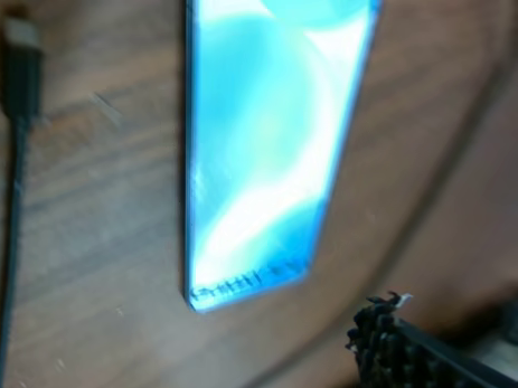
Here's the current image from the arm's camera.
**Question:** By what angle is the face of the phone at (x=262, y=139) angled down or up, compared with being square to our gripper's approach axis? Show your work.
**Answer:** Normal (right, down, forward): (0.52, 0.51, -0.69)
Fingers: (-0.23, -0.42, 0.88)
Result: 7° down

